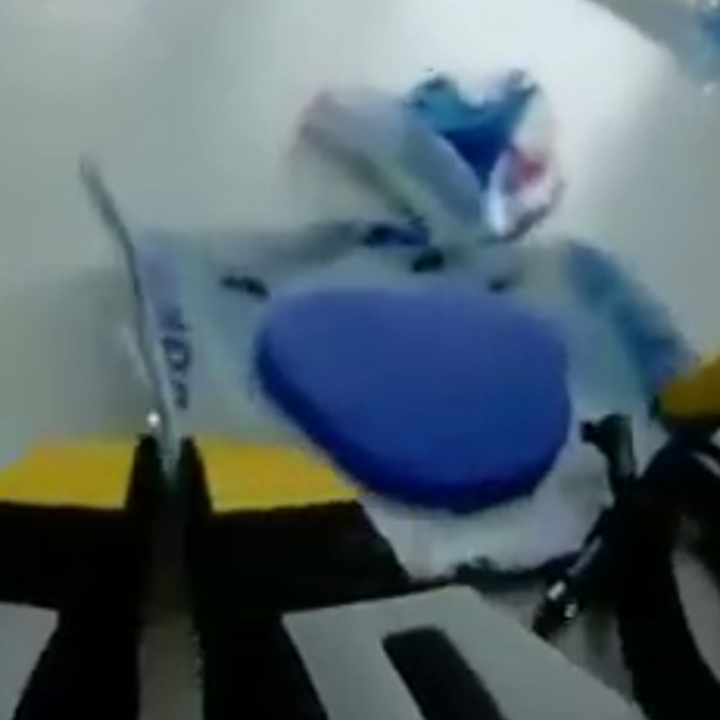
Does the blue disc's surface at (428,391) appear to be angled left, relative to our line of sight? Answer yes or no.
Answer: no
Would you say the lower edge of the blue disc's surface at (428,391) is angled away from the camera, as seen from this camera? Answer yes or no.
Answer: no
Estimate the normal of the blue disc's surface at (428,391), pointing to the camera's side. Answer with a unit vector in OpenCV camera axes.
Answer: (0.42, -0.66, -0.62)
